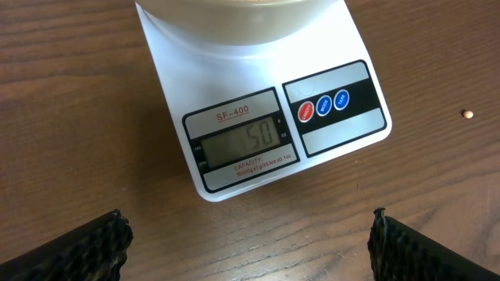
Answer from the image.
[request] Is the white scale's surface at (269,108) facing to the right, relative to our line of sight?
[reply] Yes
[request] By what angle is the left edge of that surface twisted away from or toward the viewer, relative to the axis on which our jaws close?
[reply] 8 degrees toward the viewer
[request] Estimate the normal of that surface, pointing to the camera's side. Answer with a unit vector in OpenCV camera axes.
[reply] (0.12, -0.04, -0.99)
